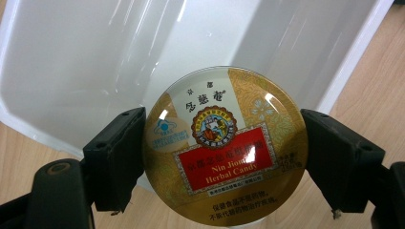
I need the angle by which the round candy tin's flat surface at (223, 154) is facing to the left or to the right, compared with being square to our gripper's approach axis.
0 degrees
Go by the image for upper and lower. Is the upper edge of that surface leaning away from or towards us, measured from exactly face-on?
towards
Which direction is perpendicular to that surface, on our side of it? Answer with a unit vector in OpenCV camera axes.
(-0.01, 0.13, -0.99)
